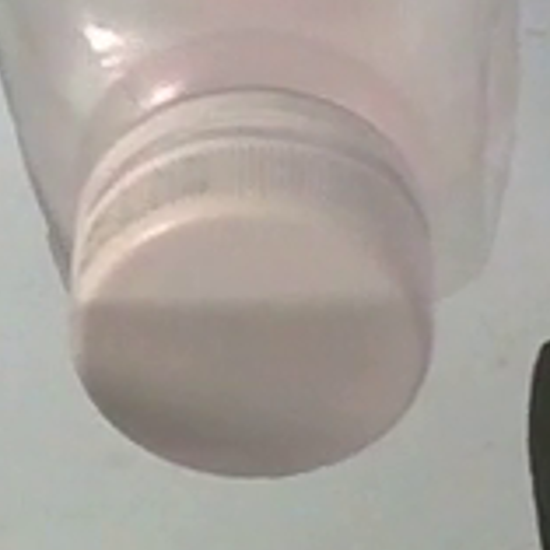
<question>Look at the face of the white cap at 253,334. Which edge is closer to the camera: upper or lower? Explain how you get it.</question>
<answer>Normal (right, down, forward): (0.02, 0.50, -0.86)
Result: the upper edge</answer>
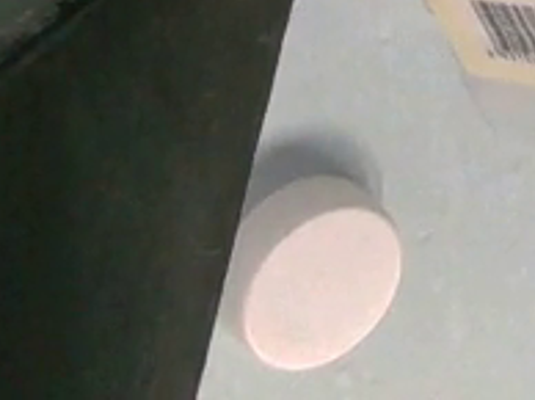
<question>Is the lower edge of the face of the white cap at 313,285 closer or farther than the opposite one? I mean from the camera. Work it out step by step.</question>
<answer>Normal (right, down, forward): (0.35, 0.48, -0.81)
Result: farther</answer>
